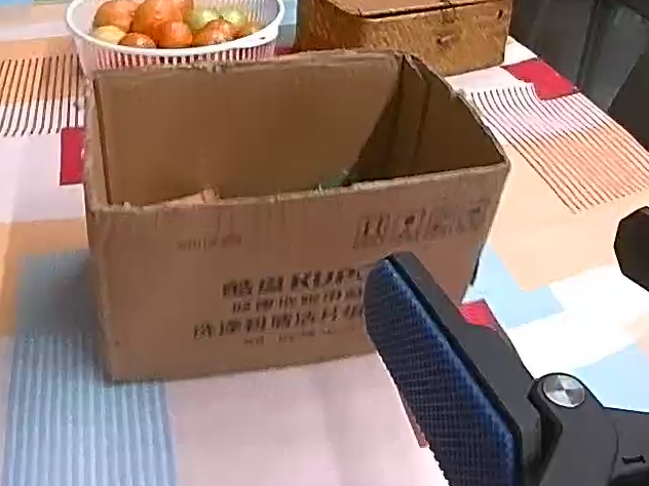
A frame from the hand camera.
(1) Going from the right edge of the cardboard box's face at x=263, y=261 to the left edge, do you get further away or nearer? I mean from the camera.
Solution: nearer
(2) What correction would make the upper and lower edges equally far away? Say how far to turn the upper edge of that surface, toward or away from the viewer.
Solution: turn it 46 degrees away from the viewer
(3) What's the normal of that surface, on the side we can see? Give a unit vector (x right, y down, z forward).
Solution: [0.27, 0.69, -0.67]
